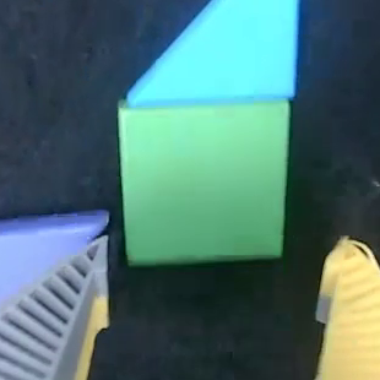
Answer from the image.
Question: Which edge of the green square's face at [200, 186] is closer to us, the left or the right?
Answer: The left edge.

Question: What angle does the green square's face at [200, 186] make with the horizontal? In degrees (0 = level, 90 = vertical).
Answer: 1 degree.

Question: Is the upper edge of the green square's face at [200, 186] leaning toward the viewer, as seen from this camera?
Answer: Yes.

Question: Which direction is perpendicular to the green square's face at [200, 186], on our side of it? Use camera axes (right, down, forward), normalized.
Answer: (0.15, 0.35, -0.92)

